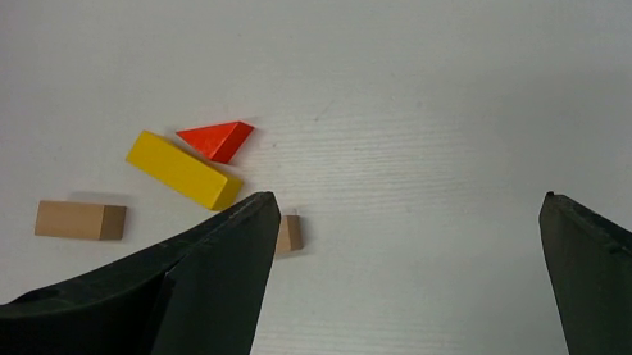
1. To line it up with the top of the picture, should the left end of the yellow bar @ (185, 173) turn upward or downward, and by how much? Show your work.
Ends: left (133, 143); right (233, 201)
Result: turn it down by 30 degrees
